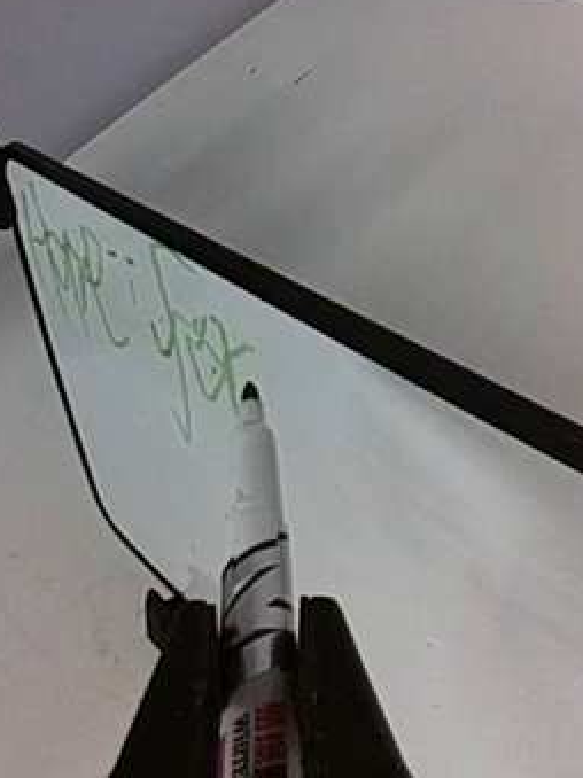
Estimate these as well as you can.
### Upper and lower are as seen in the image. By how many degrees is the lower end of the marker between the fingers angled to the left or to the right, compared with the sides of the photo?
0 deg

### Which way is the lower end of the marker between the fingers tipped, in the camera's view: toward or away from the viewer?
toward

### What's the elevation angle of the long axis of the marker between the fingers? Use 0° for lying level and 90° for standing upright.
20 deg

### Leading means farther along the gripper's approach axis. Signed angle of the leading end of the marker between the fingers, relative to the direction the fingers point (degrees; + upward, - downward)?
-8

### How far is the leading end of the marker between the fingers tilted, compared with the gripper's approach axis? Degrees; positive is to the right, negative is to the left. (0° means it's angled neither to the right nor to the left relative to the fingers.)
0

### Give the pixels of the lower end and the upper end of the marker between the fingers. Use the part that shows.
column 258, row 777 and column 256, row 384

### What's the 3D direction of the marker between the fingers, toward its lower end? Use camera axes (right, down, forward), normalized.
(0.04, 0.51, -0.86)

